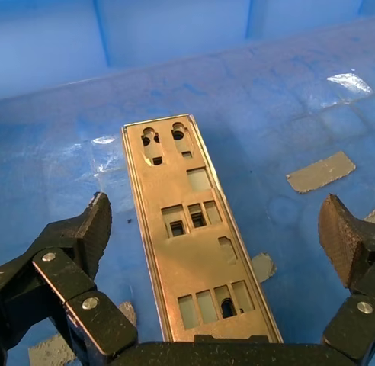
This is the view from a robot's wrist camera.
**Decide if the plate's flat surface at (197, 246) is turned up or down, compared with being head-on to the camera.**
up

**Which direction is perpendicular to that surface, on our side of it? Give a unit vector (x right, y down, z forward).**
[0.01, -0.57, -0.82]

